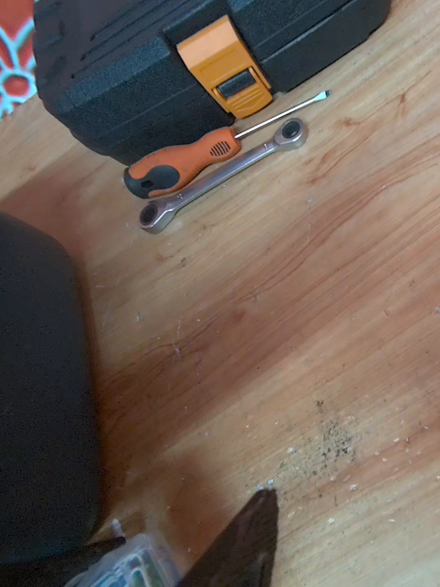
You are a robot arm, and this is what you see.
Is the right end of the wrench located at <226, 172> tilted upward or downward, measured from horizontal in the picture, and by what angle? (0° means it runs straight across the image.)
30° upward
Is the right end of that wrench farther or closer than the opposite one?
closer
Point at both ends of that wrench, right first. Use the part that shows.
<306, 126> and <138, 223>
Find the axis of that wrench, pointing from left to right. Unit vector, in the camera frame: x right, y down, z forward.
(0.77, -0.43, -0.48)
